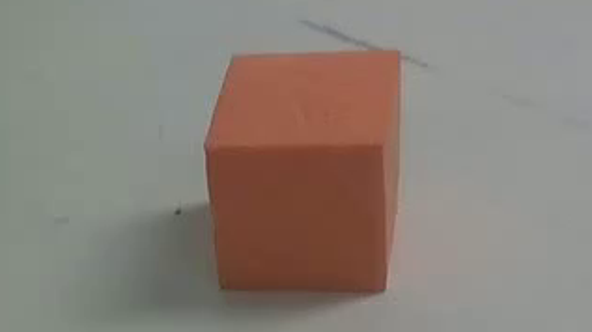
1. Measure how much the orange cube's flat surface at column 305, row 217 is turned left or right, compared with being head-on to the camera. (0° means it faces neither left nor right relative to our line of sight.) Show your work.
Normal (right, down, forward): [-0.09, 0.56, -0.82]
Result: left by 6 degrees
